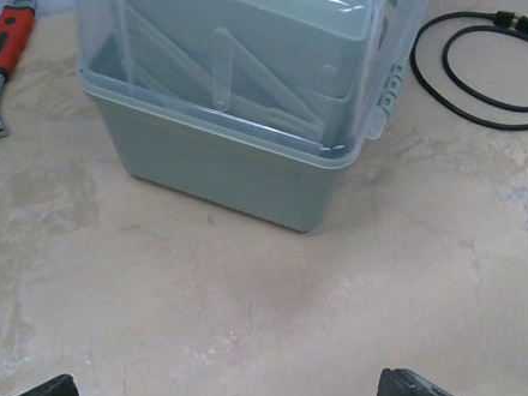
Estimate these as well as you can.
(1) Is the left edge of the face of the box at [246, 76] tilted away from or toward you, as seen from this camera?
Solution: away from me
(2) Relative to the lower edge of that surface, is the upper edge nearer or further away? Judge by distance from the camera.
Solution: nearer
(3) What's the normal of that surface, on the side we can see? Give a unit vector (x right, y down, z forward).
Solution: [-0.32, 0.64, -0.70]
